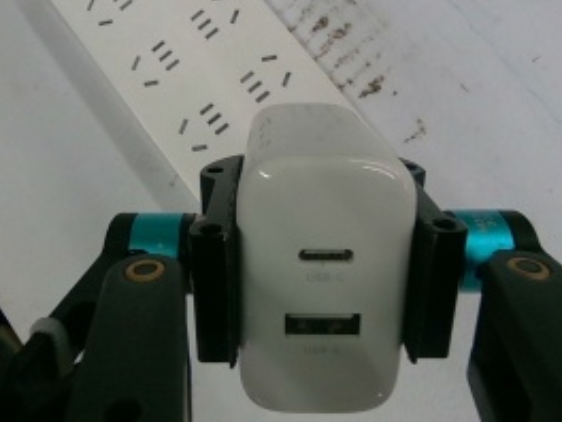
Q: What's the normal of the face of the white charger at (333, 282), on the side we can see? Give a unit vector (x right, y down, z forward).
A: (0.04, 0.37, -0.93)
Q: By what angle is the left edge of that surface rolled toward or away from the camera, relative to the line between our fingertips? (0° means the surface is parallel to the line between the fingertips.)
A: 1° away from the camera
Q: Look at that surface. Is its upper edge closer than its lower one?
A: Yes
